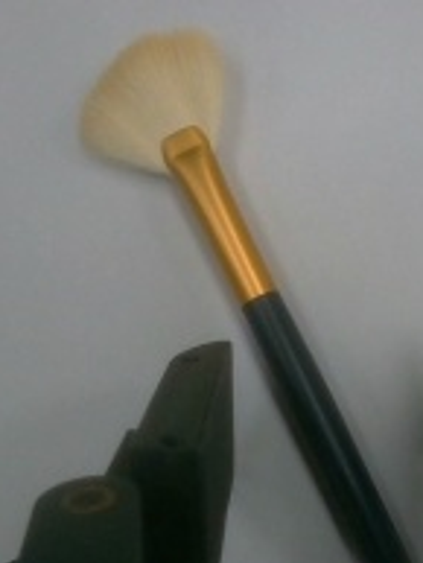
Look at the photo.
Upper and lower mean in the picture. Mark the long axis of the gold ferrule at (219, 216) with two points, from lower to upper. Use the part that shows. (258, 297) and (178, 131)
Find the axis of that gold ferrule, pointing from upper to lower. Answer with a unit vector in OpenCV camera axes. [0.41, 0.86, -0.30]
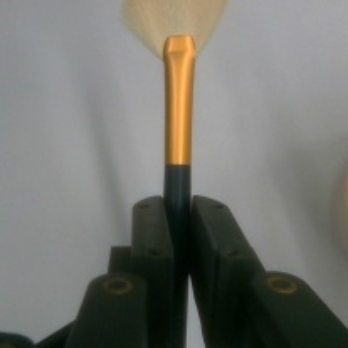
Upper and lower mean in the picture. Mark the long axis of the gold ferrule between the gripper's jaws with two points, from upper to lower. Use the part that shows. (178, 35) and (178, 163)
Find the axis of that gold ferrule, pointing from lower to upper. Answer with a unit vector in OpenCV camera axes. [0.00, -1.00, -0.04]
